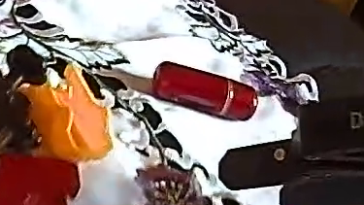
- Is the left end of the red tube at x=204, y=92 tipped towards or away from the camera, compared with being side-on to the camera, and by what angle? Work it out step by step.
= Ends: left x=152, y=77; right x=256, y=109
Axis, right to left (right, down, forward): (-0.94, -0.25, -0.22)
Result: 14 deg towards
